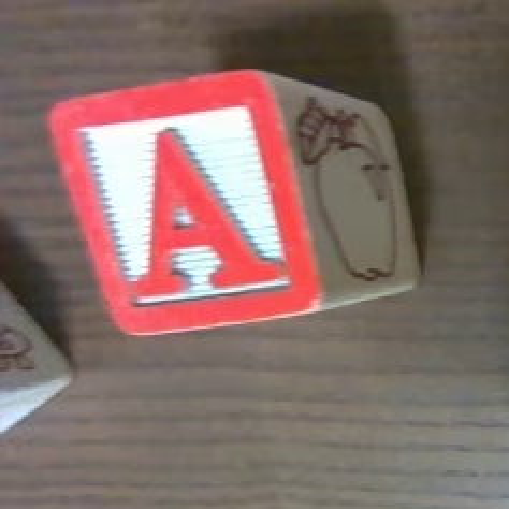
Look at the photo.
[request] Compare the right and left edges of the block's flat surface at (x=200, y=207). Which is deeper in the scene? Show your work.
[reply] Normal (right, down, forward): [-0.56, 0.08, -0.82]
Result: left
